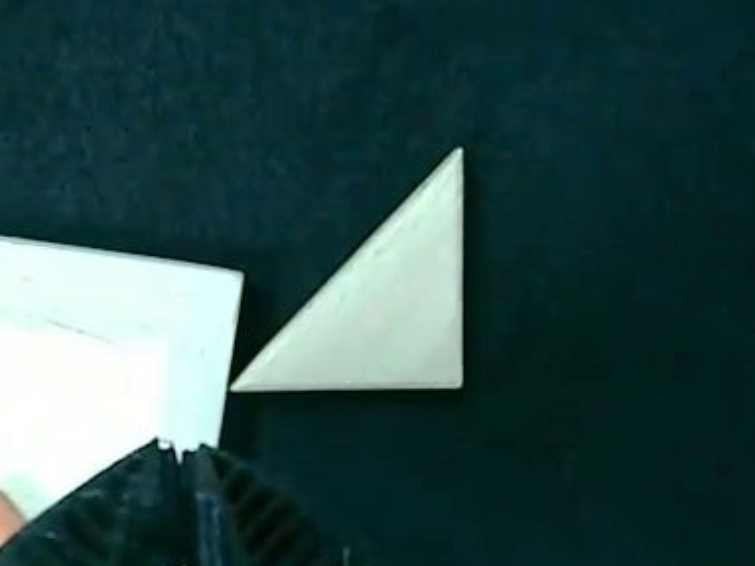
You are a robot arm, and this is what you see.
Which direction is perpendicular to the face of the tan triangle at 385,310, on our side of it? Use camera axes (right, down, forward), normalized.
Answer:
(0.09, 0.03, -1.00)
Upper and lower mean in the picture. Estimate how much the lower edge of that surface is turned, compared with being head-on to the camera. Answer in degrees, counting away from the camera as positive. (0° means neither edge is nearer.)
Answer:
3
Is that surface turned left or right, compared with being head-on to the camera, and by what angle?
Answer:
6 deg right
